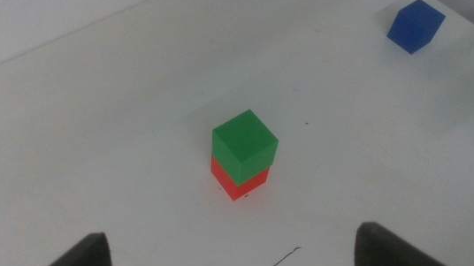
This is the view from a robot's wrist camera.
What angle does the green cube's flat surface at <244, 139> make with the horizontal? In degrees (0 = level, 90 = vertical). 4°
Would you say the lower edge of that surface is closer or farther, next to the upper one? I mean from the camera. closer
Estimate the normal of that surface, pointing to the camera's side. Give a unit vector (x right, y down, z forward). x=0.02, y=-0.52, z=-0.85
